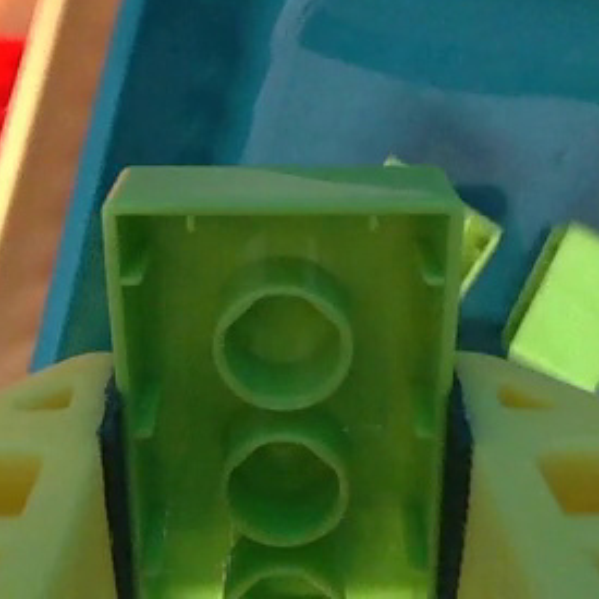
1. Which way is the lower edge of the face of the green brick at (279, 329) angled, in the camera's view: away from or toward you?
away
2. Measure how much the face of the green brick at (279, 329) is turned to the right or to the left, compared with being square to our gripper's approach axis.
0 deg
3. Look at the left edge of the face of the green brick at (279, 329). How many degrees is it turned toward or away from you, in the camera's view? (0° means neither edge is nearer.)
0 deg
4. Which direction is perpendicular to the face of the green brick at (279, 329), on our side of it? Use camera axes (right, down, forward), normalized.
[0.03, 0.42, -0.91]
